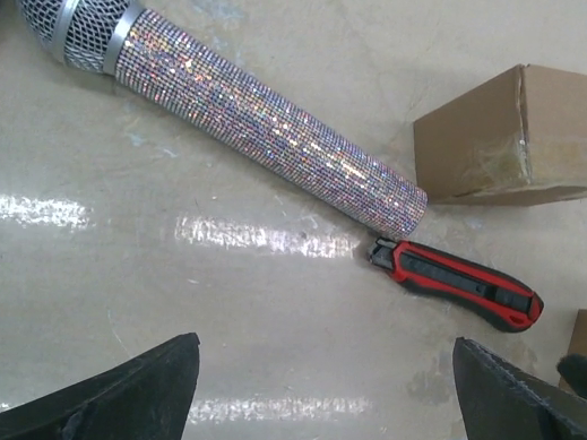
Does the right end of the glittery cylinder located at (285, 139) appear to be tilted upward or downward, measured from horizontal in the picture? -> down
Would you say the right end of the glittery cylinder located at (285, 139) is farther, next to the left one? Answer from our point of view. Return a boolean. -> true
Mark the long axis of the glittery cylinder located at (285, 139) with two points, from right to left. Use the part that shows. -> (417, 223) and (126, 39)
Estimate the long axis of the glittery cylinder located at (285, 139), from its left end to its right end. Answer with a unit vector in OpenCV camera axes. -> (0.85, 0.47, 0.24)
